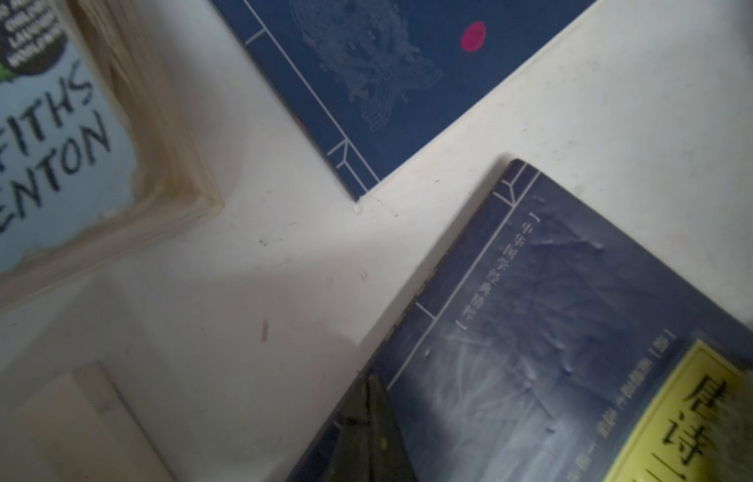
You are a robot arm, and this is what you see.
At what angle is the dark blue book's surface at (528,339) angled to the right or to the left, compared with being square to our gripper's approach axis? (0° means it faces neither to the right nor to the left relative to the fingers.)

0 deg

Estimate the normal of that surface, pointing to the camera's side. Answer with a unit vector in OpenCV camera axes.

[0.03, -0.07, -1.00]

